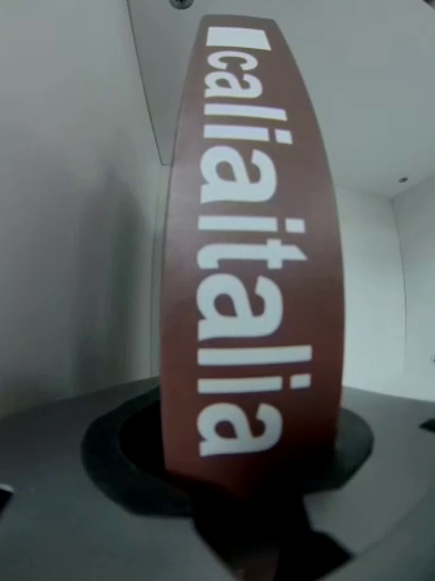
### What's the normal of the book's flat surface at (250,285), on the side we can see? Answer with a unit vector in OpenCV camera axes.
x=0.04, y=-0.05, z=-1.00

